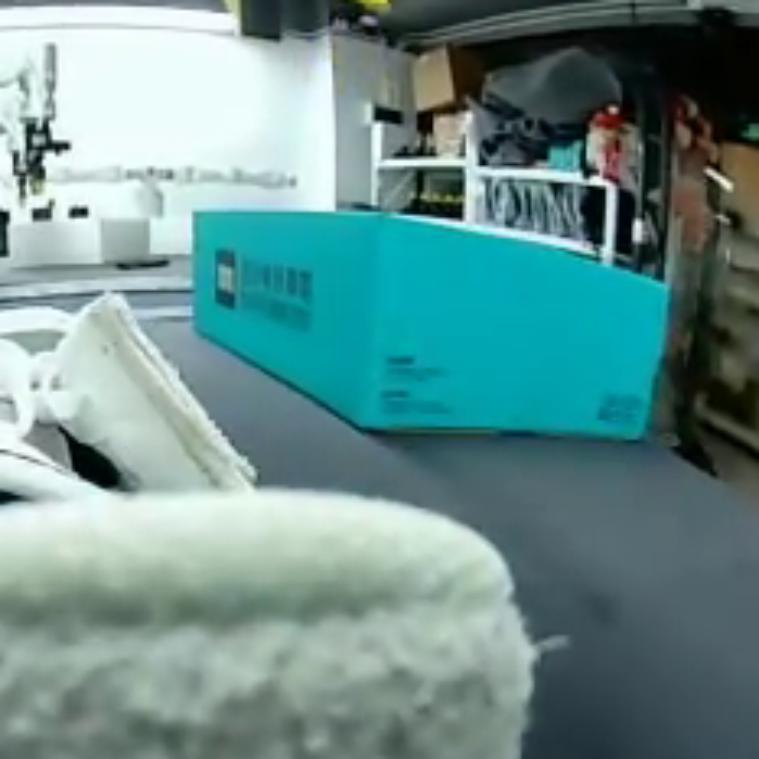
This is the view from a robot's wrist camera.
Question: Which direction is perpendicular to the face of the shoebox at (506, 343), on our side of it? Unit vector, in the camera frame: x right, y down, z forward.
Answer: x=0.51, y=0.25, z=-0.82

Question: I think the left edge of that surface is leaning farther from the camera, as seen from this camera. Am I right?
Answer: No

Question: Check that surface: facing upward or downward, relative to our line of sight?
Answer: Downward

